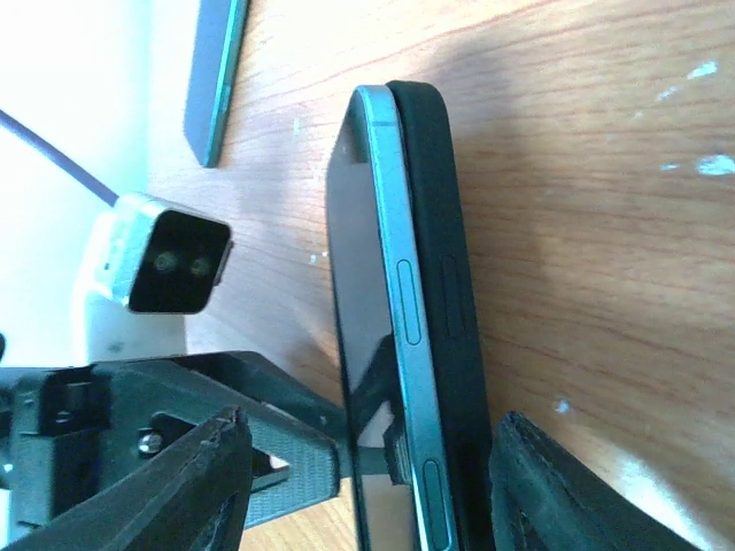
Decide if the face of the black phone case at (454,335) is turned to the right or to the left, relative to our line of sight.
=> Right.
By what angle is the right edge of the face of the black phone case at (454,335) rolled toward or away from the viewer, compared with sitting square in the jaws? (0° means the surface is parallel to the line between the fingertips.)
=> Away by 15 degrees.
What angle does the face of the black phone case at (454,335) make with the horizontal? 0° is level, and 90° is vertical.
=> 67 degrees.
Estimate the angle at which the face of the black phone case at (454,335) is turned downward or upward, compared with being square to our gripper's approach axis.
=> Up by 37 degrees.
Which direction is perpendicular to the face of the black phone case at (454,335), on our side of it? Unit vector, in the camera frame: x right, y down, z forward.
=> (0.23, -0.15, -0.96)
